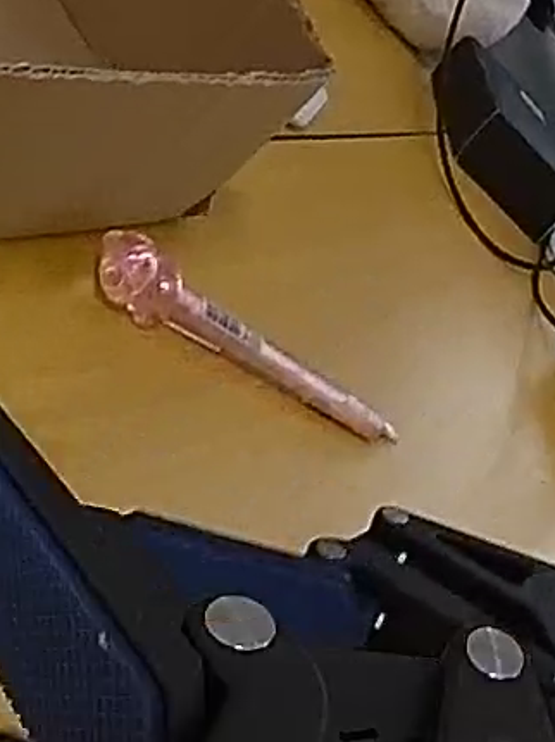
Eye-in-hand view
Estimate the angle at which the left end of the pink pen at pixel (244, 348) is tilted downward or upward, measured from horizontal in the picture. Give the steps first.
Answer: Ends: left (89, 255); right (394, 442)
Result: up by 32 deg
